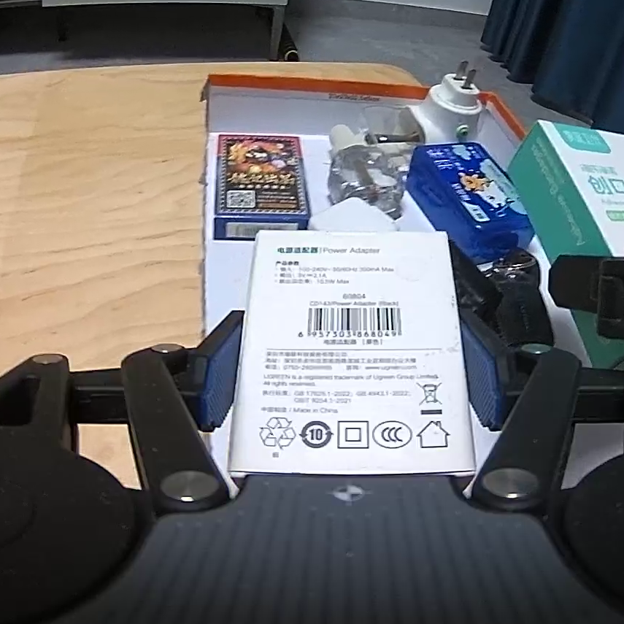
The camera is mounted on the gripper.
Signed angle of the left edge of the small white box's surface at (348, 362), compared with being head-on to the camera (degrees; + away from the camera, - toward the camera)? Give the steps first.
Normal (right, down, forward): (-0.09, -0.55, -0.83)
Result: 3

